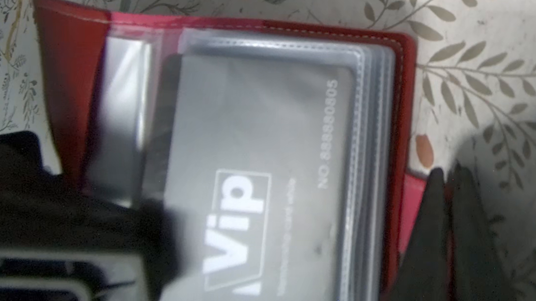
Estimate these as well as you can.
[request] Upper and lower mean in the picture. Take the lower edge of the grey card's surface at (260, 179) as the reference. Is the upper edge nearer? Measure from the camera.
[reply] yes
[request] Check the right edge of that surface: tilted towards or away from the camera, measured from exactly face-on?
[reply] towards
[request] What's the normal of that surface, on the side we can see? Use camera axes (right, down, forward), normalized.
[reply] (-0.63, 0.26, -0.74)
